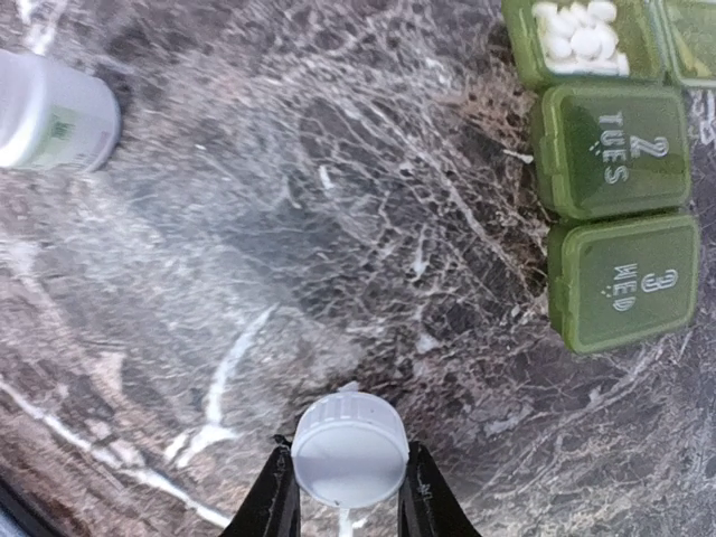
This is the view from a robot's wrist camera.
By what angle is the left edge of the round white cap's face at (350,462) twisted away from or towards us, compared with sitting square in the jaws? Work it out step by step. Normal (right, down, forward): [-0.03, 0.14, -0.99]
Line between the fingertips: [1.00, -0.01, 0.02]
Result: 3 deg away
